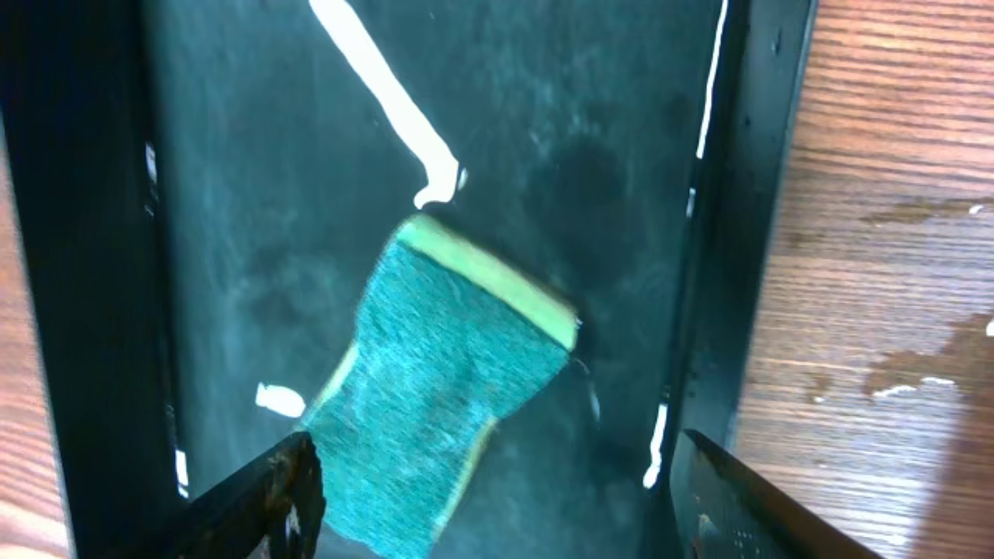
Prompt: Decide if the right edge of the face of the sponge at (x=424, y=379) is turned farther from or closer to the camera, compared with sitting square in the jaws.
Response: closer to the camera

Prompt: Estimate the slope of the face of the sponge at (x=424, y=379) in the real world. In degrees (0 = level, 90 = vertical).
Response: 4°

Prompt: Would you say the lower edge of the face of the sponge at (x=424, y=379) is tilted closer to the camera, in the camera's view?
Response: nope

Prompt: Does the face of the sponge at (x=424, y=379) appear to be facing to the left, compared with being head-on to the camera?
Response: yep

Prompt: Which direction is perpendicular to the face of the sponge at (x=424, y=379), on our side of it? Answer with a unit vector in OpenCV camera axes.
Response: (-0.15, 0.16, -0.98)

